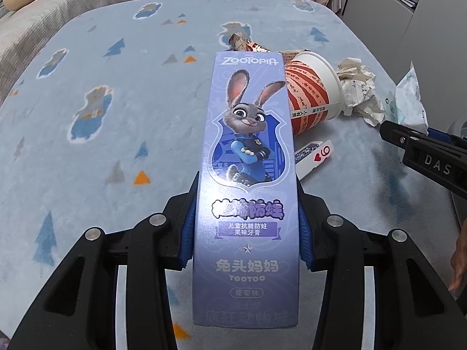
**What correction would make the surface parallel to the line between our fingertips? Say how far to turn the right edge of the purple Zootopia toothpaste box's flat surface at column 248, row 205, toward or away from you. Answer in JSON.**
{"turn": "toward", "degrees": 1}

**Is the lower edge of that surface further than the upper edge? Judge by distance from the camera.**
no

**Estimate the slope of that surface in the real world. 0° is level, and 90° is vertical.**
8 degrees

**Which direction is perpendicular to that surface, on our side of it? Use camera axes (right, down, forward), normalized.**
[-0.02, -0.31, -0.95]

